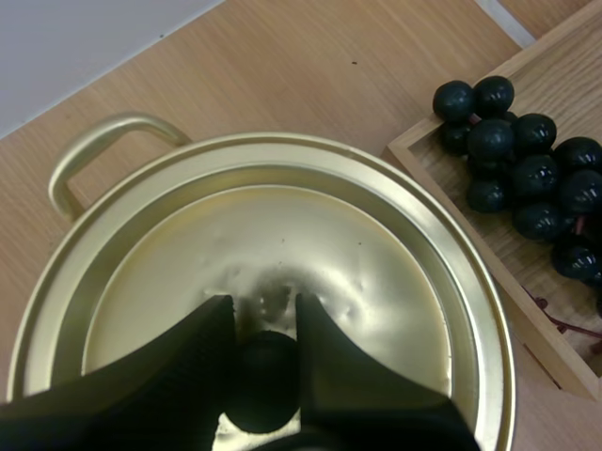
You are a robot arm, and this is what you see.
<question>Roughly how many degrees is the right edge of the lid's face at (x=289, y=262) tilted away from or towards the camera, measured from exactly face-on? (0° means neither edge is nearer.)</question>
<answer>4° towards</answer>
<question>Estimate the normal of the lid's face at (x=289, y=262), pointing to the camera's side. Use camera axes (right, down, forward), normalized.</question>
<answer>[-0.03, -0.12, -0.99]</answer>
